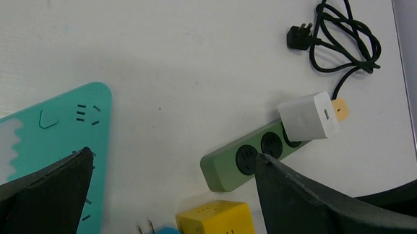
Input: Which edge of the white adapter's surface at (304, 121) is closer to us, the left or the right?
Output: the right edge
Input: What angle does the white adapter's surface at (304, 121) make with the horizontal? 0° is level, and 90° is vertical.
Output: 89 deg
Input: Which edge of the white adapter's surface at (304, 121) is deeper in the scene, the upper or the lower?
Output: the lower edge
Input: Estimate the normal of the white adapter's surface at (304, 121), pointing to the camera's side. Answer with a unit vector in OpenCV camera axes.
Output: x=-0.76, y=0.33, z=-0.56
